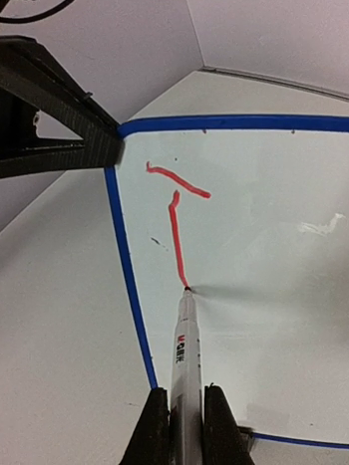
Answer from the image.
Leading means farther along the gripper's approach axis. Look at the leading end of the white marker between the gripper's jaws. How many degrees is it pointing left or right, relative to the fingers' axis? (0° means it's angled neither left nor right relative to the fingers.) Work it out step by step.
Ends: upper (188, 288); lower (184, 464)
Axis, lower to upper (right, down, forward): [0.05, -0.20, 0.98]
Fingers: [0.03, -0.46, 0.89]
Result: 1° right
